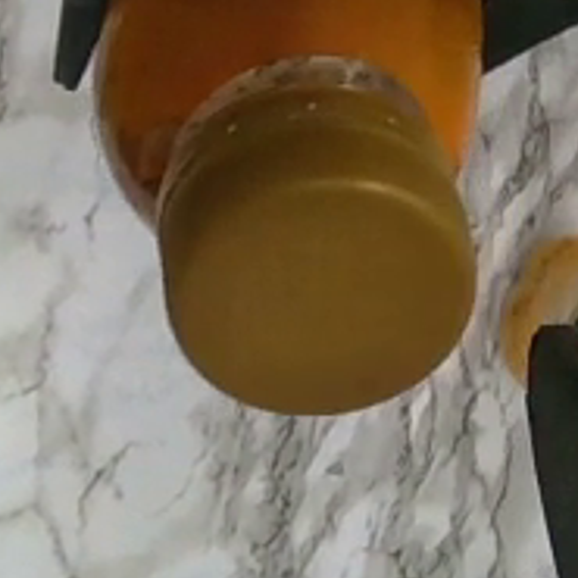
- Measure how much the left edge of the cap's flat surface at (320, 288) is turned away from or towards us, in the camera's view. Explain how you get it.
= Normal (right, down, forward): (0.08, 0.58, -0.81)
Result: towards by 7°
